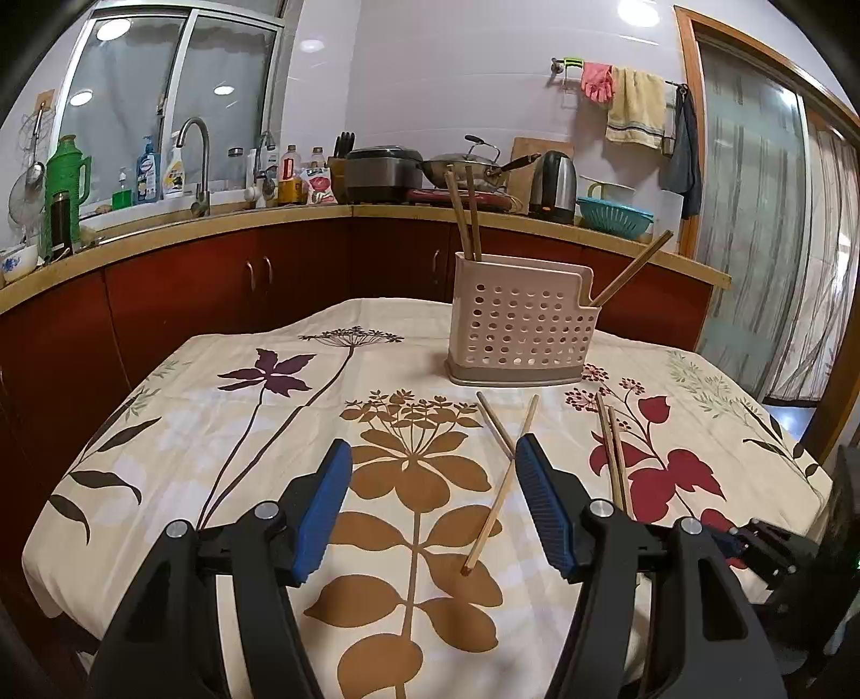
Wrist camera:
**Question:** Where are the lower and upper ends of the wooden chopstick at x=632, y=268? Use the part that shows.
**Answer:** x=594, y=306 and x=670, y=230

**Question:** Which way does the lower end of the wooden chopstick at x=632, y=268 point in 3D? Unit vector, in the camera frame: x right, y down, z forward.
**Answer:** x=-0.40, y=0.56, z=0.73

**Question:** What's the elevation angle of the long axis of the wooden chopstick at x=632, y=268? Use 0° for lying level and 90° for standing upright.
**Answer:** 58°

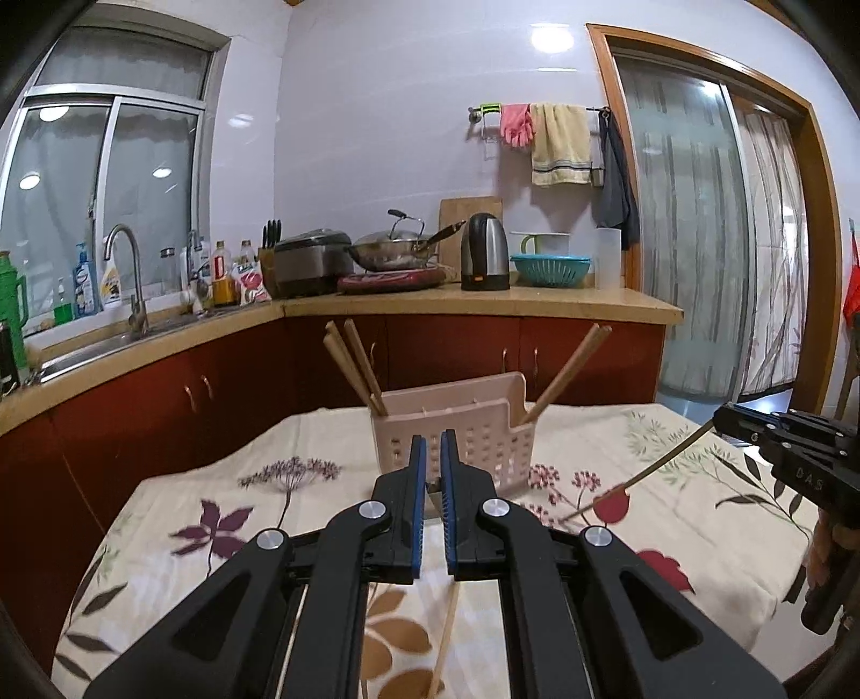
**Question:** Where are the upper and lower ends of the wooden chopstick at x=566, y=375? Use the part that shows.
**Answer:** x=606, y=323 and x=523, y=425

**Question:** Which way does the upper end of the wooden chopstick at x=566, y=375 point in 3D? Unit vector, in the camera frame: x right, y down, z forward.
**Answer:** x=0.35, y=-0.73, z=-0.59

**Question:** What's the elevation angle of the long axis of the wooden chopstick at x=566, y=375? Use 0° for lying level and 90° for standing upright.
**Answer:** 58°

